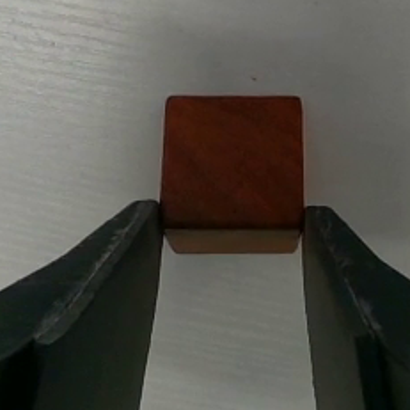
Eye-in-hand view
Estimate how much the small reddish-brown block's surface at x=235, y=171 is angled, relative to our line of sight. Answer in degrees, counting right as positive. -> 2
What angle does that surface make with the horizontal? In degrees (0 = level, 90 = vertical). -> 38 deg
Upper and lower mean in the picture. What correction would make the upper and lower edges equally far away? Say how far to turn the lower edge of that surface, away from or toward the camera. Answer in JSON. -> {"turn": "away", "degrees": 10}
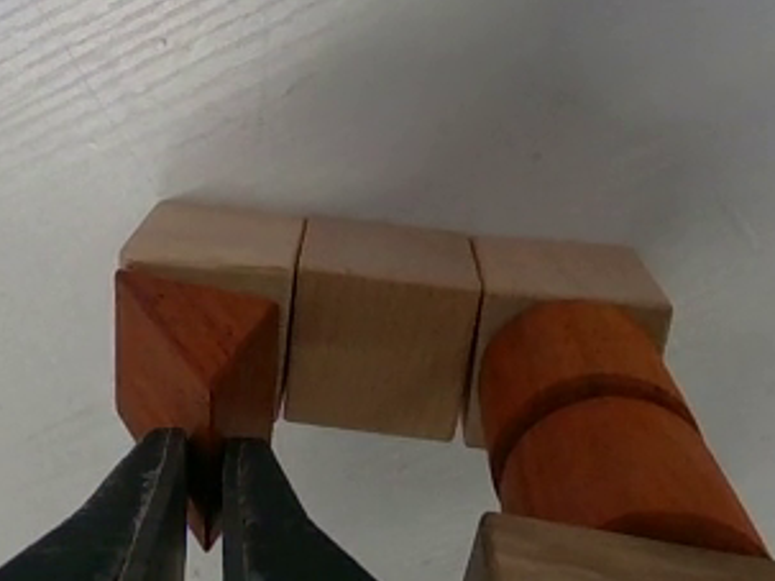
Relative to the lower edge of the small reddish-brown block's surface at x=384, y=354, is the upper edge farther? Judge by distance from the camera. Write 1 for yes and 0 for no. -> 0
